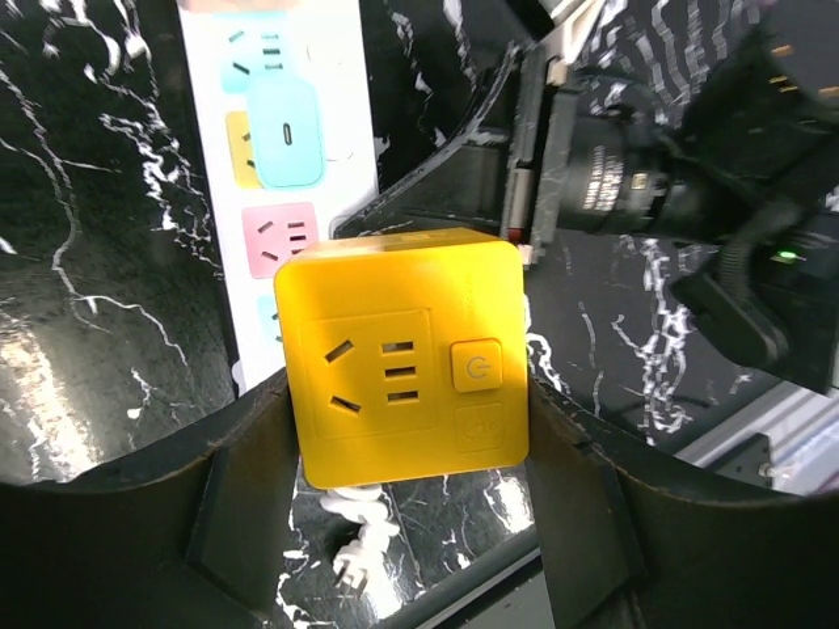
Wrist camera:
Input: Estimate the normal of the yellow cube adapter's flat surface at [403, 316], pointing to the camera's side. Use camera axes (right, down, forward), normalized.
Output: (0.06, 0.21, -0.98)
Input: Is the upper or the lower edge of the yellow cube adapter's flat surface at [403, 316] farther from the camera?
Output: lower
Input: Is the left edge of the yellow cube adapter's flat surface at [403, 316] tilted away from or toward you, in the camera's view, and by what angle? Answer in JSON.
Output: {"direction": "toward", "degrees": 2}
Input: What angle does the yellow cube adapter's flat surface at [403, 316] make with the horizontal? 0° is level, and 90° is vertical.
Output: 22°
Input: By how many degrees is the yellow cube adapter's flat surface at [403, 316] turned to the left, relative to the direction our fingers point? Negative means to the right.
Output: -5
